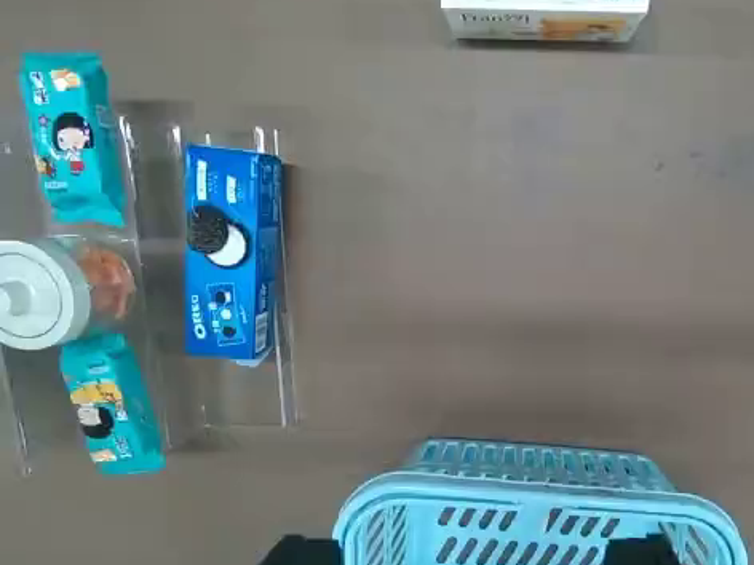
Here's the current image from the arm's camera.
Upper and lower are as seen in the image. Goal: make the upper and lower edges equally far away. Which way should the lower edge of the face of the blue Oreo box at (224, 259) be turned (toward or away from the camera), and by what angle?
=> Turn it 6° toward the camera
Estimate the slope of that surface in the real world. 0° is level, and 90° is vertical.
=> 1°
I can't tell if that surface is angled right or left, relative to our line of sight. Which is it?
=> Left
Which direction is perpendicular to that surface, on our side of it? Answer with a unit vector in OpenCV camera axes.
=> x=-0.24, y=0.12, z=-0.96
